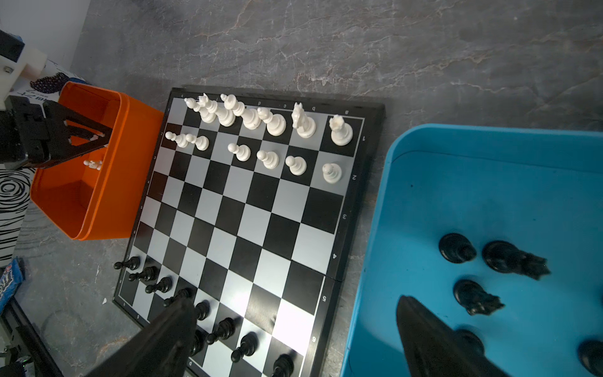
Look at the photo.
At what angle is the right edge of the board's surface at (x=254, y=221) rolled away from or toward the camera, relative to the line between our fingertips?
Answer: 24° toward
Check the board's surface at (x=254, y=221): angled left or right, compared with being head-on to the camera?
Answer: left
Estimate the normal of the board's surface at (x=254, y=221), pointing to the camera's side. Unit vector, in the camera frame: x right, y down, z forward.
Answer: [-0.37, -0.13, -0.92]
